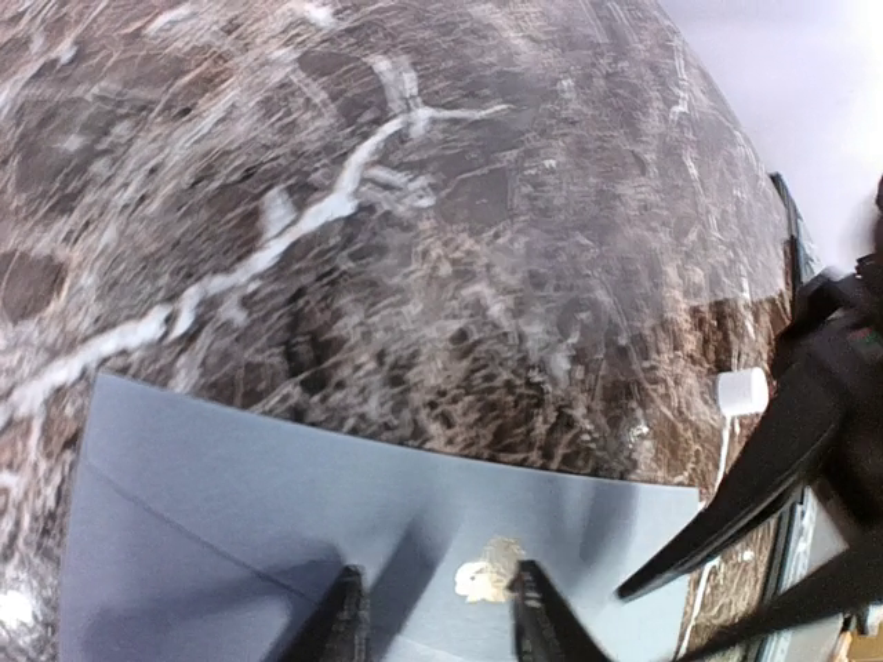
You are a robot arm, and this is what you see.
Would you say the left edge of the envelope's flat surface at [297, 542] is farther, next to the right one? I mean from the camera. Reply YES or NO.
NO
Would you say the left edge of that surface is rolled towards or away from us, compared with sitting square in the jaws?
Towards
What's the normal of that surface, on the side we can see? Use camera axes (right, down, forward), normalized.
x=0.55, y=-0.22, z=-0.81
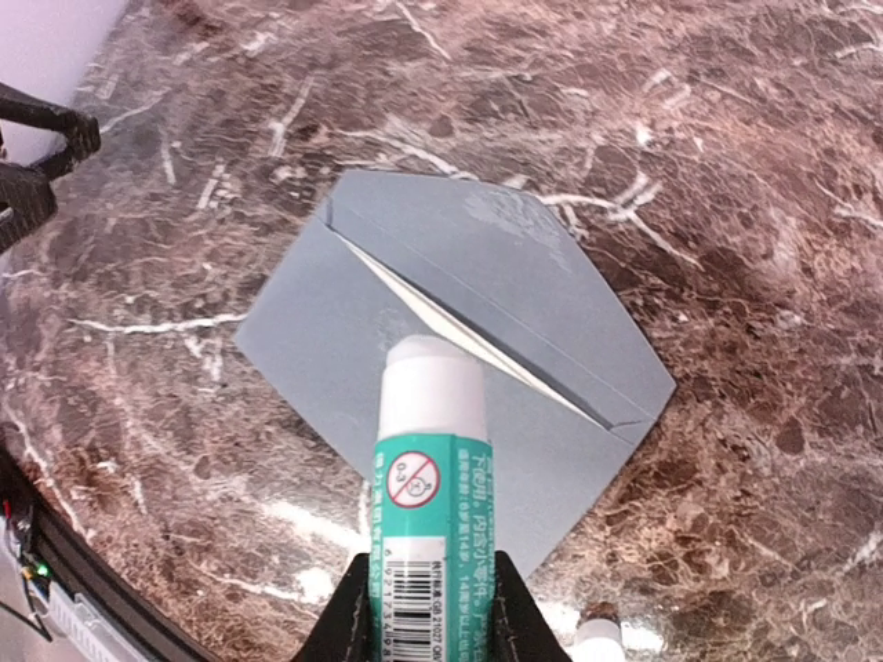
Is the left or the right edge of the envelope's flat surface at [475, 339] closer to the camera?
Right
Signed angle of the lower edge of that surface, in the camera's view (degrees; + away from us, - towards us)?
-10
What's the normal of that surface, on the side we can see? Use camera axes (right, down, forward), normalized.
x=-0.28, y=-0.18, z=-0.94
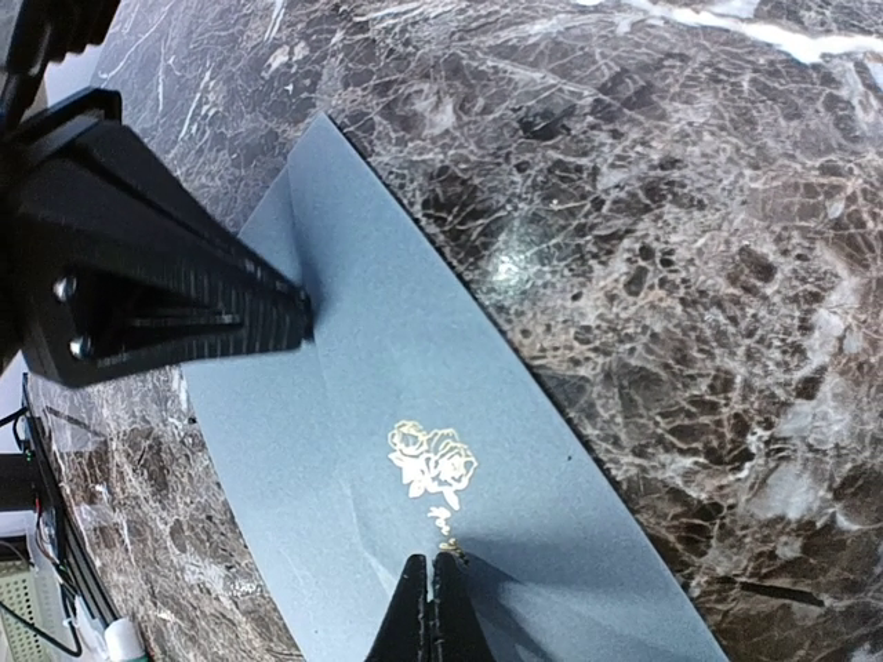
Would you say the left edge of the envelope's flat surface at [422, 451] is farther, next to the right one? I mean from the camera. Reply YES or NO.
YES
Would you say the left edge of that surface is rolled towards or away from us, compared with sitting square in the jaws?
Away
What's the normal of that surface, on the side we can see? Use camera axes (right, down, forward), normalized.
x=-0.55, y=-0.08, z=-0.83
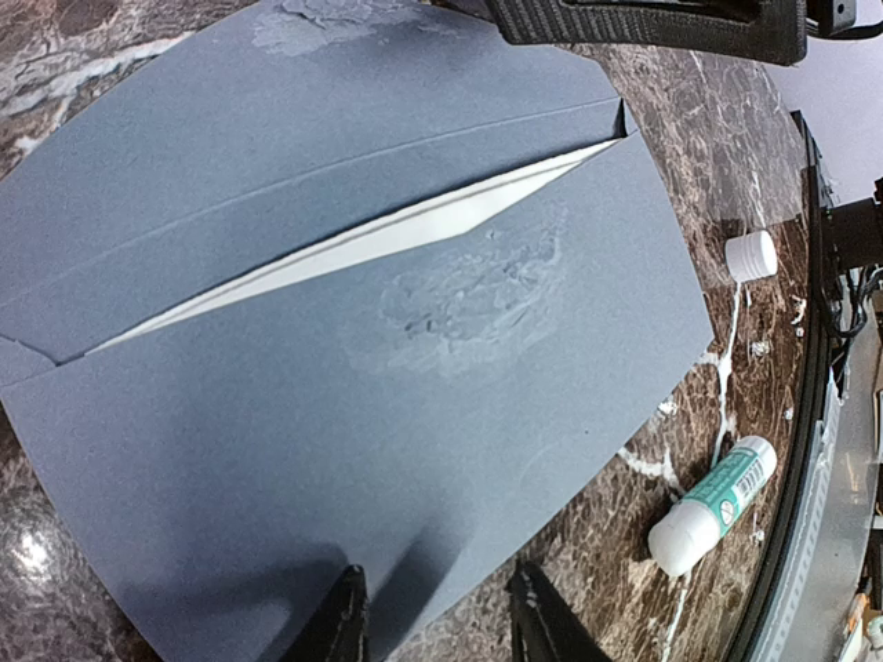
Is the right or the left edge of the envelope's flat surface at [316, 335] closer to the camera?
Left
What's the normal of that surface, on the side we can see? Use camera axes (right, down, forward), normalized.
x=0.49, y=-0.14, z=-0.86
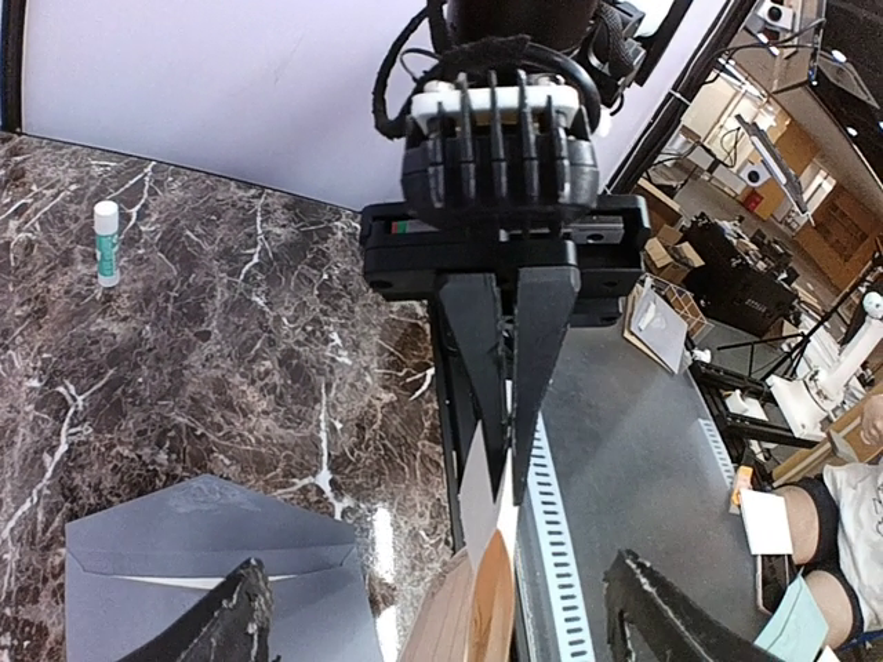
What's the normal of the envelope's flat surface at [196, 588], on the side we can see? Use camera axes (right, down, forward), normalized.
x=0.40, y=-0.66, z=-0.64
